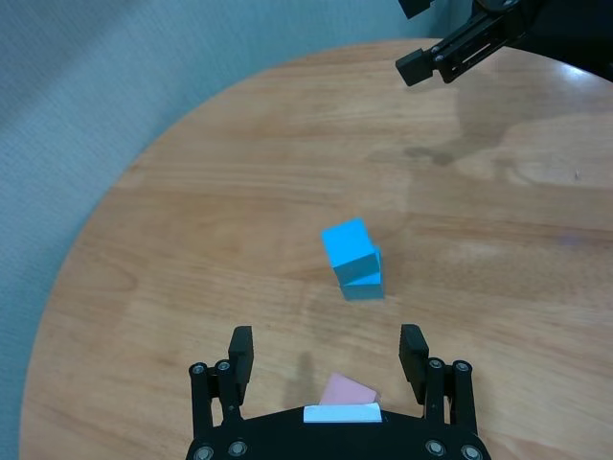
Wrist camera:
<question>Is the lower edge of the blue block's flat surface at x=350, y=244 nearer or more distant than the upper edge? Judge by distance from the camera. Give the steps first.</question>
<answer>Normal (right, down, forward): [-0.27, -0.49, -0.83]
Result: Nearer</answer>
